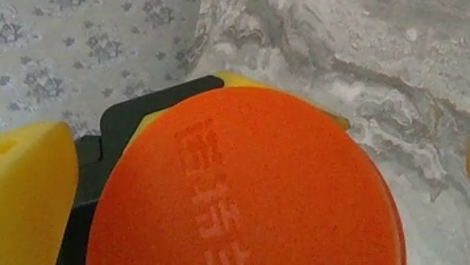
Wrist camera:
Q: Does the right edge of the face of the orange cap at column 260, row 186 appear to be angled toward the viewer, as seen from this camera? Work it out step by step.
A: Normal (right, down, forward): [-0.20, -0.18, -0.96]
Result: yes
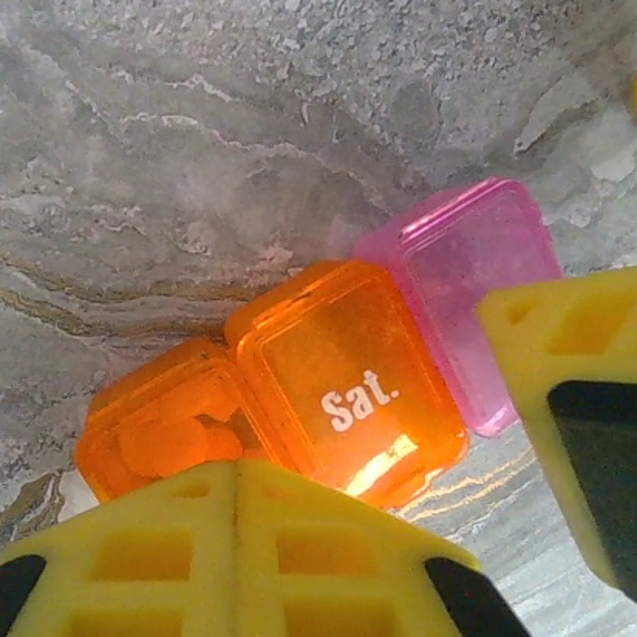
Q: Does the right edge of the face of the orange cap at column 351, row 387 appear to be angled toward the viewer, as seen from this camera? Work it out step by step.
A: Normal (right, down, forward): [0.39, 0.04, -0.92]
Result: no
